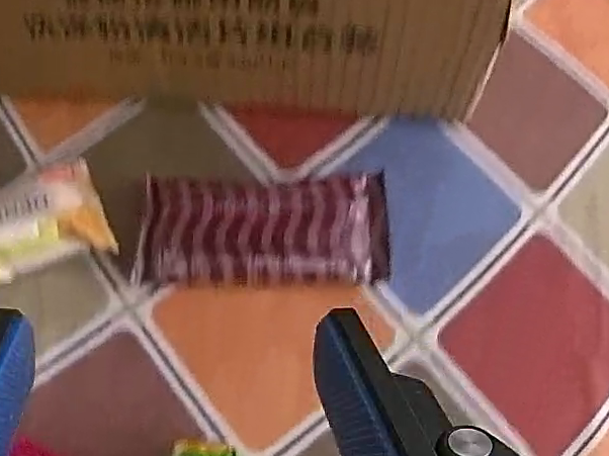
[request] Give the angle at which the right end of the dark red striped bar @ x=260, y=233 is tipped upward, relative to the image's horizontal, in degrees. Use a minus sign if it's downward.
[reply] 0
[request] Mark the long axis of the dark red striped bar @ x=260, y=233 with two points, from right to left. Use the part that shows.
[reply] x=389, y=231 and x=131, y=232
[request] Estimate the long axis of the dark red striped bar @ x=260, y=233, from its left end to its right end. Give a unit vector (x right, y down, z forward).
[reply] (1.00, -0.01, 0.04)
